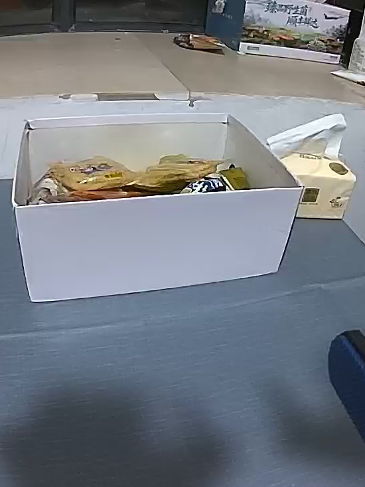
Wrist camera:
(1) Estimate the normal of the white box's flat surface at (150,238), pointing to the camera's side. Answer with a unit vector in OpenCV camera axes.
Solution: x=0.28, y=0.63, z=-0.72
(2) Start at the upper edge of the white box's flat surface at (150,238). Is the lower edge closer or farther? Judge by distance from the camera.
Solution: Farther
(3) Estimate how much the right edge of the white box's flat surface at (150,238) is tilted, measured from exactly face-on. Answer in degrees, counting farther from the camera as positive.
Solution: 17
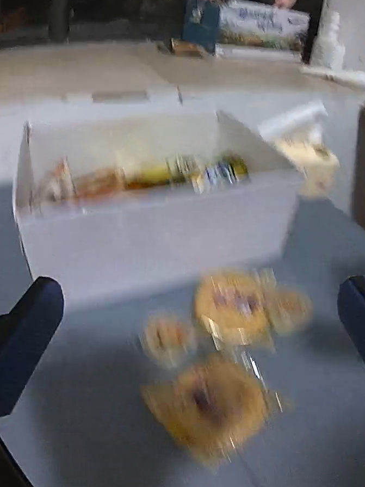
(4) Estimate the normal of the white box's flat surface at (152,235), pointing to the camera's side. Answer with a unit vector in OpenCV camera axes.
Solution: x=0.37, y=0.65, z=-0.67
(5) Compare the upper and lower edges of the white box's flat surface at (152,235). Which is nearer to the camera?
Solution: The upper edge
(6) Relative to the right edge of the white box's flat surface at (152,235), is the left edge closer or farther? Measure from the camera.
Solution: Closer
